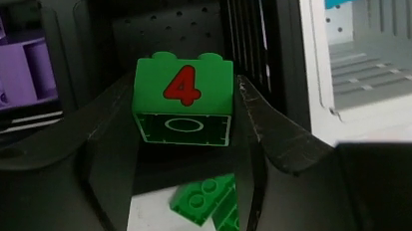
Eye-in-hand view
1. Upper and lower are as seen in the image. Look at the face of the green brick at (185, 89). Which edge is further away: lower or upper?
Upper
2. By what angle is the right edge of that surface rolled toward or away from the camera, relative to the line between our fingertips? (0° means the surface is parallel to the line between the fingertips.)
5 degrees toward
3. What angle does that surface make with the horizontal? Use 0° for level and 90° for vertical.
41 degrees
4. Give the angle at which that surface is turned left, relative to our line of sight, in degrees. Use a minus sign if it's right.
8
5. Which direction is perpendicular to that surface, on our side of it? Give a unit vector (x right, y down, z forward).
[-0.08, -0.27, -0.96]
